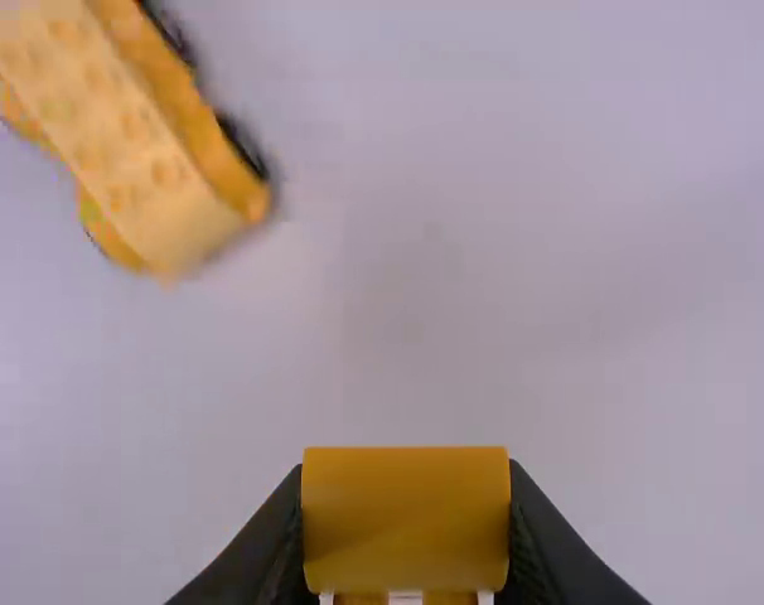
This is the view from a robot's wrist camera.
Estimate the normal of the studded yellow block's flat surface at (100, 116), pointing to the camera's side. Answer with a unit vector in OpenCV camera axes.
(0.04, 0.16, -0.99)
